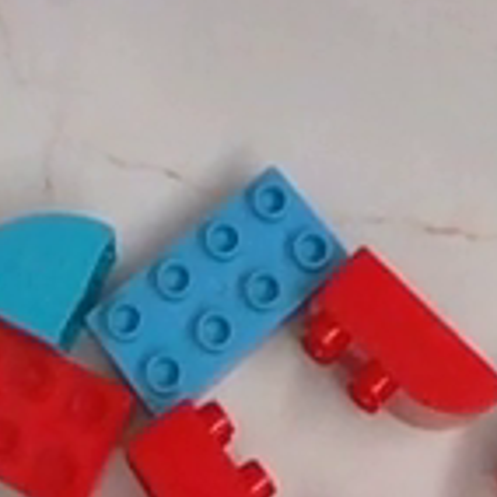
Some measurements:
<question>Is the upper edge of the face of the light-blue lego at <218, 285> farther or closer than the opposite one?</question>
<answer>Farther.</answer>
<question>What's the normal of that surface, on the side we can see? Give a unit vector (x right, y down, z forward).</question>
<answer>[0.07, -0.22, -0.97]</answer>
